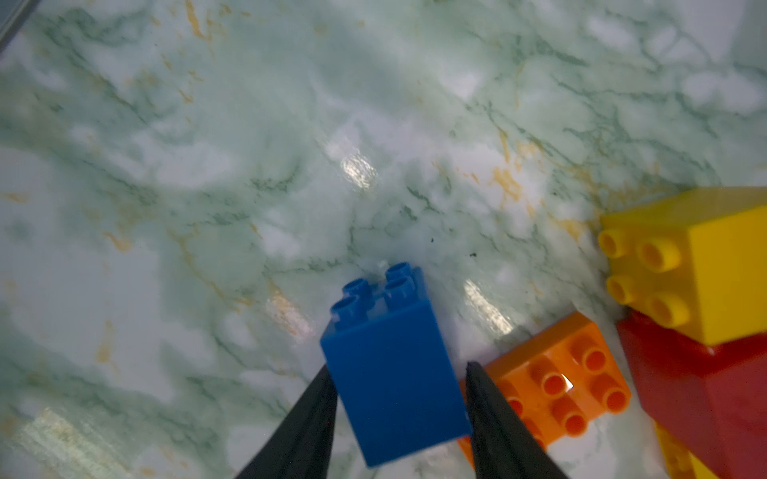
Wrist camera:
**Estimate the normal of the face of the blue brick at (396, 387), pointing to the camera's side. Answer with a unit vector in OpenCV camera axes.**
x=-0.05, y=0.17, z=-0.98

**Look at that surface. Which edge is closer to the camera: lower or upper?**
The upper edge

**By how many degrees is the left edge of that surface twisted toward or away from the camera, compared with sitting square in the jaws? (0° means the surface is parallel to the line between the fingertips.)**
0 deg

